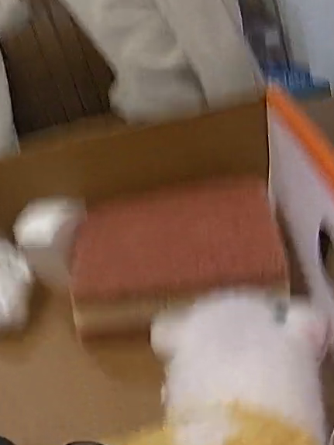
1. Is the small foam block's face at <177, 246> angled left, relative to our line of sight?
Yes.
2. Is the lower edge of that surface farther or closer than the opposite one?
Closer.
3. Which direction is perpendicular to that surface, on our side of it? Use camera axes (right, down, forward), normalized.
x=-0.16, y=-0.81, z=-0.57
